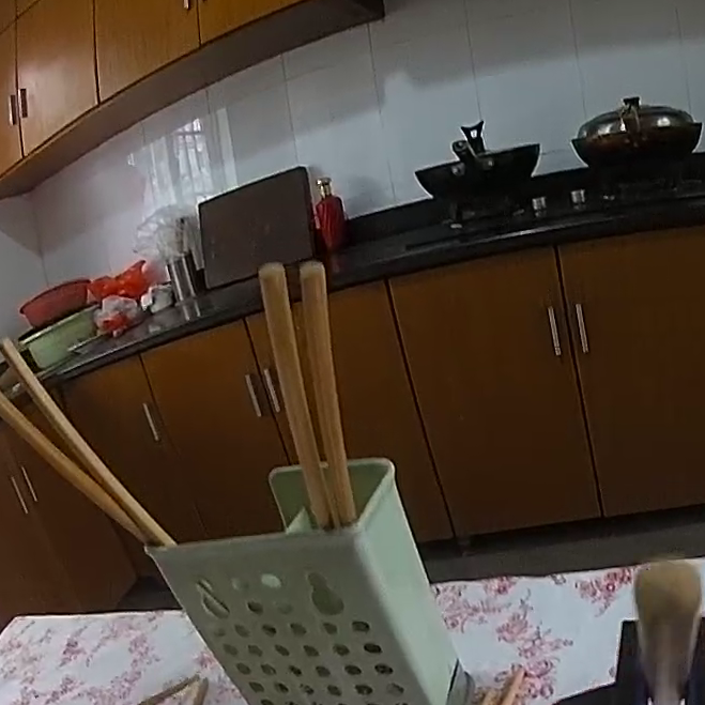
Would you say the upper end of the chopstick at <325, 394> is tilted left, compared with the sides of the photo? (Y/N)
Y
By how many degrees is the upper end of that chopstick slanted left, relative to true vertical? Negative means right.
-7
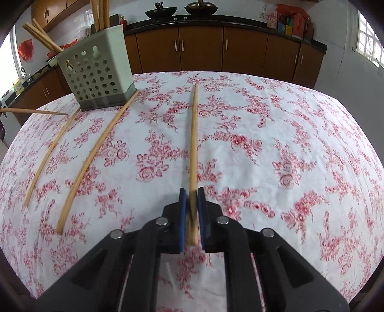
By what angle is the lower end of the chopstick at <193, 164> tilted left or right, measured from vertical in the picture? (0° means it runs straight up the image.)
left by 1 degree
